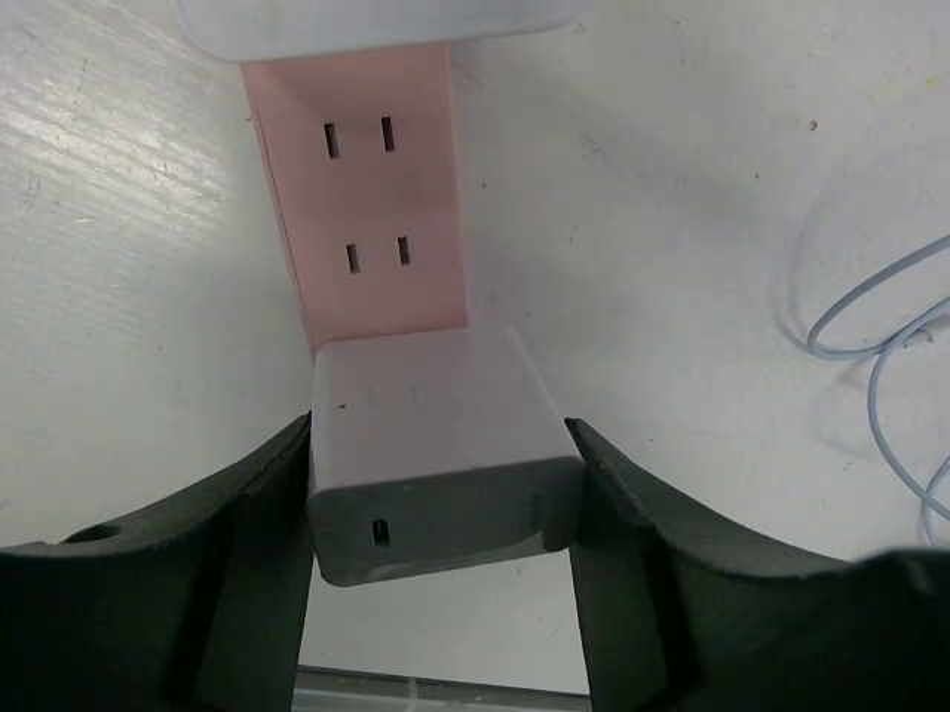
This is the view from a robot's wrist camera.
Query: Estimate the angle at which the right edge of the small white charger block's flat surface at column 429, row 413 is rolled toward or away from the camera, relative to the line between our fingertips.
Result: toward by 1°
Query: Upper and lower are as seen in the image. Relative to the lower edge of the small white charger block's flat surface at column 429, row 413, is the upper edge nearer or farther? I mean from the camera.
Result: farther
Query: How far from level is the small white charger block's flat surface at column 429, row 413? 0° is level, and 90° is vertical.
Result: 88°
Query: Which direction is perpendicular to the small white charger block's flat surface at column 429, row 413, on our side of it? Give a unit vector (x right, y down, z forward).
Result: [0.00, -0.85, -0.52]
